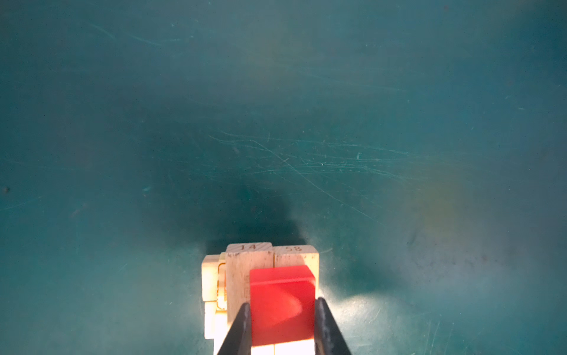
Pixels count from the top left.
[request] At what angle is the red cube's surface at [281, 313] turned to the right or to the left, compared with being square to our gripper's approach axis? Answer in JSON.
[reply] {"direction": "right", "degrees": 7}
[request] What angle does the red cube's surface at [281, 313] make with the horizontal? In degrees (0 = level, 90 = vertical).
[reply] 5 deg
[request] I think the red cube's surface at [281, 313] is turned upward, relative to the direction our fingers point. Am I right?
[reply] yes
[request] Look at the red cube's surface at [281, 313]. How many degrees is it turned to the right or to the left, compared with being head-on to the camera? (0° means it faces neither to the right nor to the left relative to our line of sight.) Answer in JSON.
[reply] {"direction": "right", "degrees": 8}
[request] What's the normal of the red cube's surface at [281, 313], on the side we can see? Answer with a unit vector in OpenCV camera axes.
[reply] x=0.14, y=-0.08, z=-0.99
